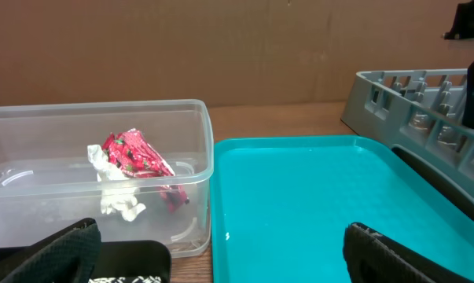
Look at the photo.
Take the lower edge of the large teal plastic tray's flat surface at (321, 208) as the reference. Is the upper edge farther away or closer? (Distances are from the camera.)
farther away
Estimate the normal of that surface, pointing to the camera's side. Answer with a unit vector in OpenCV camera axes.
(0.03, -0.86, -0.51)
